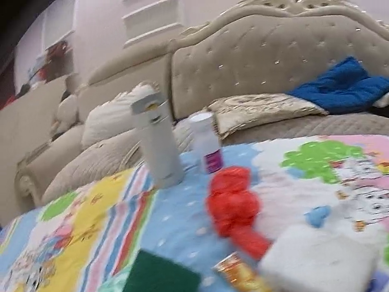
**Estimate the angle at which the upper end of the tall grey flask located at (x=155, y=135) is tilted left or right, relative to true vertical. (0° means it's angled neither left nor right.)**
left by 1 deg

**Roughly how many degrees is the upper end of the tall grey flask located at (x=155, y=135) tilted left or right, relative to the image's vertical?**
left by 15 deg

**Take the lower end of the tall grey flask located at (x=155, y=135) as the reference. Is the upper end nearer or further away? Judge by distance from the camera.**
nearer

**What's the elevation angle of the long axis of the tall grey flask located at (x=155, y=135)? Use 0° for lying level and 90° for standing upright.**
86 deg

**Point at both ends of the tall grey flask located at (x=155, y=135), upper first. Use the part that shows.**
(x=144, y=84) and (x=171, y=186)

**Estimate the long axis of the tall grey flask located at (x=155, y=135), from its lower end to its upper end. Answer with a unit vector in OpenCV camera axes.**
x=-0.24, y=-0.89, z=-0.39

